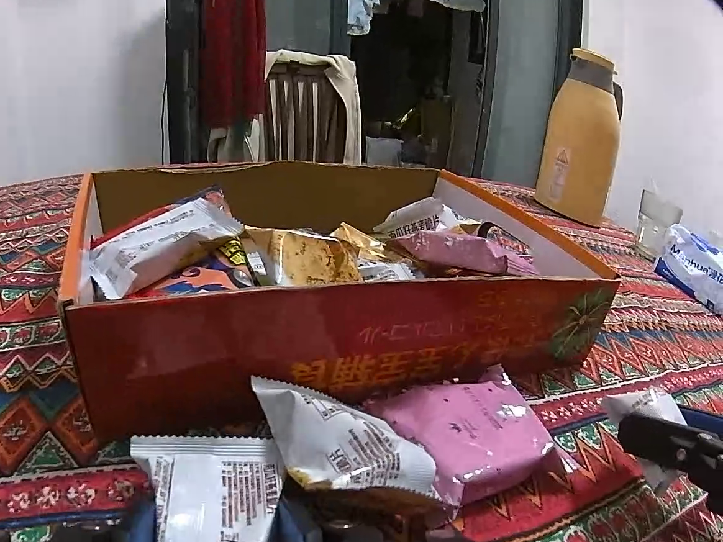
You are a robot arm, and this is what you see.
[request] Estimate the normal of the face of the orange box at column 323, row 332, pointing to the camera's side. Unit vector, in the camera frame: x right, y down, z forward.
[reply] (0.43, 0.48, -0.76)
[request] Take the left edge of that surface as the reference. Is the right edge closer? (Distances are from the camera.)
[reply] nope
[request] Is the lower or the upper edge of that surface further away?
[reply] the lower edge
